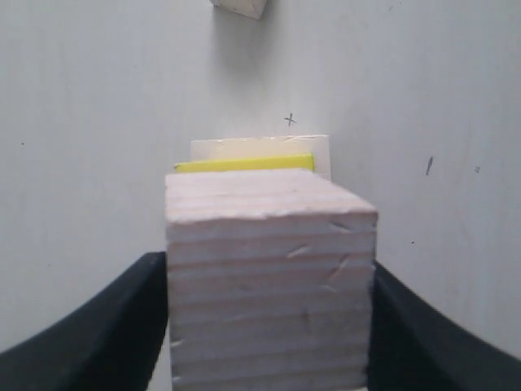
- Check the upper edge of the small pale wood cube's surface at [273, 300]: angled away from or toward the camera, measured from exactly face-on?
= toward
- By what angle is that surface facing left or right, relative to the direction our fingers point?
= right by 11°
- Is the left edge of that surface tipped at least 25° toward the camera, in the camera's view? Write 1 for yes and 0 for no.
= 0
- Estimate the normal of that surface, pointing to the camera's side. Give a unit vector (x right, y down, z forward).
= (0.19, 0.21, -0.96)
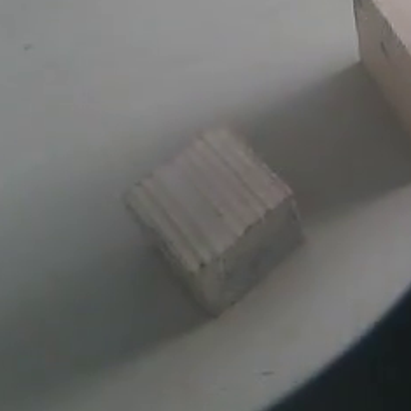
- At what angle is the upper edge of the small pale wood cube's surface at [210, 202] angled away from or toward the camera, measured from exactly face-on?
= away by 27°
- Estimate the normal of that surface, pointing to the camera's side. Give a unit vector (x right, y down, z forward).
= (-0.21, -0.44, -0.87)
